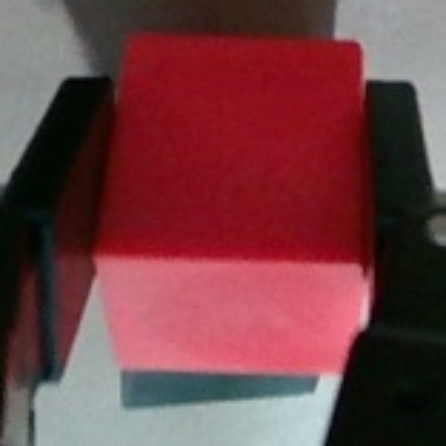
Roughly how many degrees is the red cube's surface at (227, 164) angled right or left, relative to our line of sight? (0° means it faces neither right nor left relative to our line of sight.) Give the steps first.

Normal (right, down, forward): [-0.05, -0.43, -0.90]
Result: 3° left.

